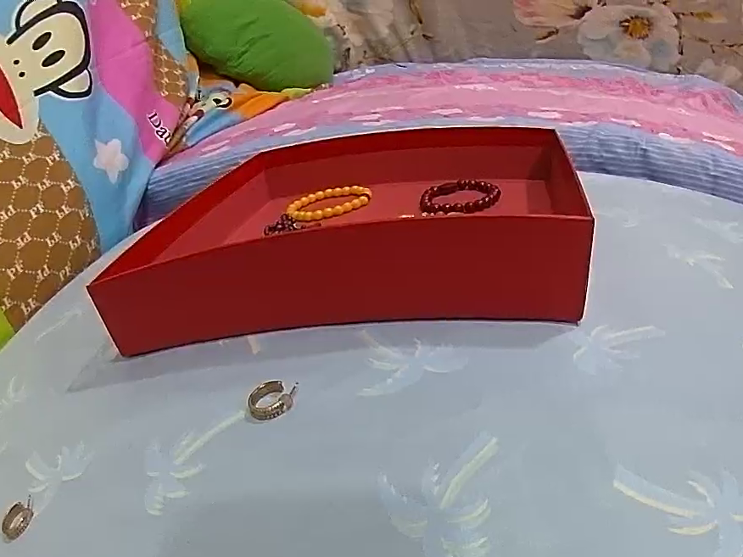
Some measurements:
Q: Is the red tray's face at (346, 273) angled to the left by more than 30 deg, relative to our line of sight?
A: No
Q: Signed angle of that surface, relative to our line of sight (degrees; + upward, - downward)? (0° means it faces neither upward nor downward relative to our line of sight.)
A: -30
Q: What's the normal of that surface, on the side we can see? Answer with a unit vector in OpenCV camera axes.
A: [-0.19, 0.49, -0.85]
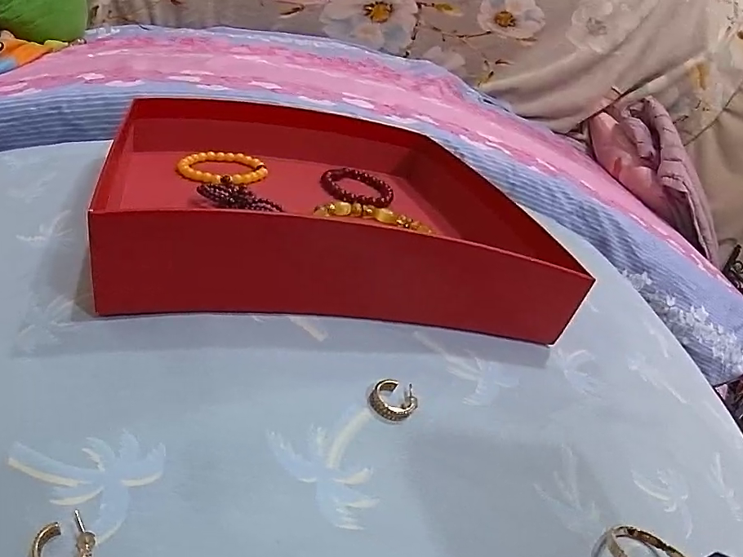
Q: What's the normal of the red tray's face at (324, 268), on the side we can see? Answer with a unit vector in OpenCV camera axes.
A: [0.28, 0.57, -0.78]
